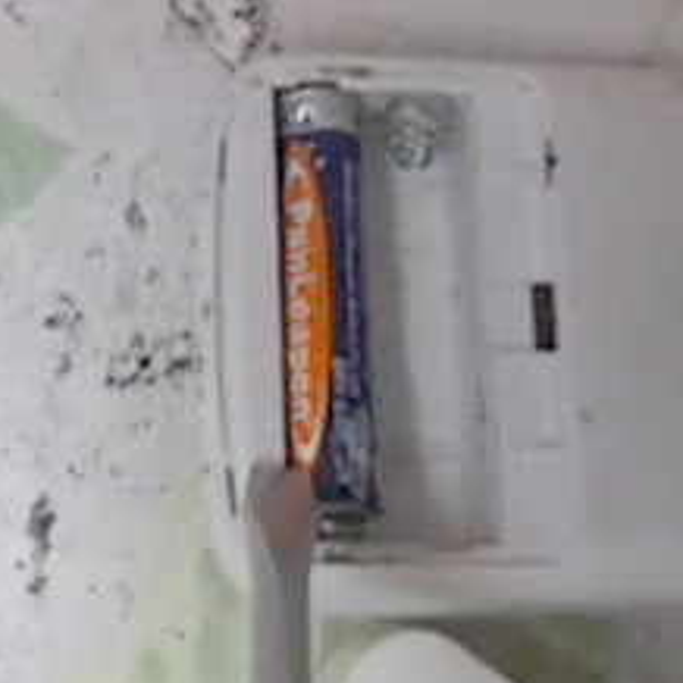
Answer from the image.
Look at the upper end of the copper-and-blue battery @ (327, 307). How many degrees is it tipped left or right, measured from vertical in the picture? 4° left
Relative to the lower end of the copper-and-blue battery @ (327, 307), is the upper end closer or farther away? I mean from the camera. farther away
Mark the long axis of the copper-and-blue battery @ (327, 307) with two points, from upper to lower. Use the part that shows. (313, 82) and (341, 534)
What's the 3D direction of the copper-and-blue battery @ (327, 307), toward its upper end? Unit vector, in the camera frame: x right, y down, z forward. x=-0.06, y=-0.95, z=0.31
